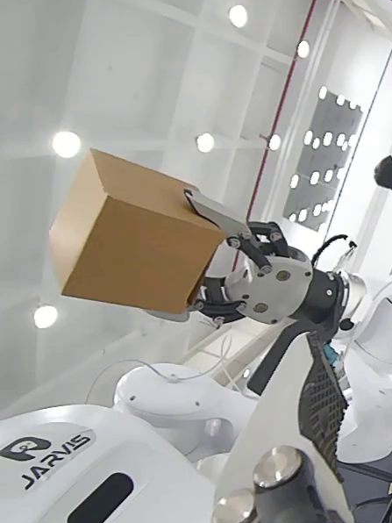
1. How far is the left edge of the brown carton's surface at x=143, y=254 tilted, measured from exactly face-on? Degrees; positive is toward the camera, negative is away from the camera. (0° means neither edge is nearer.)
13
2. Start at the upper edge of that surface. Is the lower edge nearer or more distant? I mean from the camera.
more distant
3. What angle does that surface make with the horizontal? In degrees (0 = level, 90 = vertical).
42°
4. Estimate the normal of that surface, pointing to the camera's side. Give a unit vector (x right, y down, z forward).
[0.25, 0.53, -0.81]
